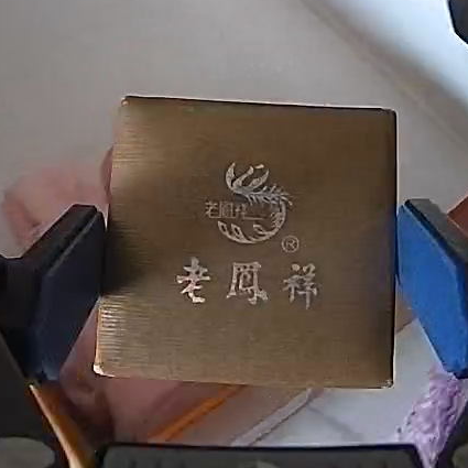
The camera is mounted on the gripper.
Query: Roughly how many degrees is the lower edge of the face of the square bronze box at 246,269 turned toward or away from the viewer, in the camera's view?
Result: 6° toward
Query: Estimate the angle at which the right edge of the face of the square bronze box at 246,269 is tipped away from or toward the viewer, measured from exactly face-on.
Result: 4° toward
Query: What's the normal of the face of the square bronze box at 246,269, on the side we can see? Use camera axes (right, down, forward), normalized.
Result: [-0.09, -0.14, -0.99]
